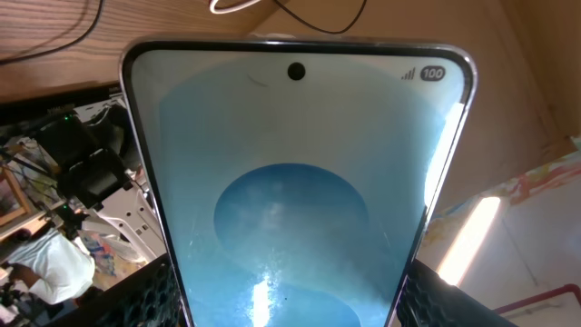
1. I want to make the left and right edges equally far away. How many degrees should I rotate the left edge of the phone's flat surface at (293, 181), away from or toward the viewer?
Turn it toward the viewer by 1°
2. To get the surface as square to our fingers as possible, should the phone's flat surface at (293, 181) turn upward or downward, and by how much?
Turn it upward by 2°
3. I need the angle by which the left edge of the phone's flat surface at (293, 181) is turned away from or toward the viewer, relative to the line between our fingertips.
Away from the viewer by 1°
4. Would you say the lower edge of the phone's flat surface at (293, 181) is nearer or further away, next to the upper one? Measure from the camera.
Further away
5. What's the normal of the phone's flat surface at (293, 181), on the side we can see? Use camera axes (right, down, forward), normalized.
x=-0.03, y=0.47, z=-0.88
